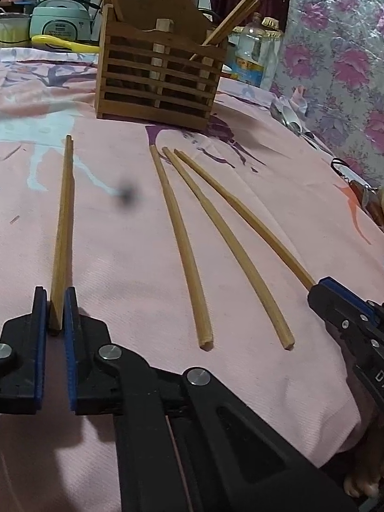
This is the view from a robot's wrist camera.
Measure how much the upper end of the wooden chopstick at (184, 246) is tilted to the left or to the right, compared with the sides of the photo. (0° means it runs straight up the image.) 15 degrees left
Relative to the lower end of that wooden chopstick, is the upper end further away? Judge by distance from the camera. Yes
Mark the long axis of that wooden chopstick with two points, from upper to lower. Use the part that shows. (151, 145) and (207, 350)
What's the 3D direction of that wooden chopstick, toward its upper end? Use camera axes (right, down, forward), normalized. (-0.22, -0.73, 0.64)
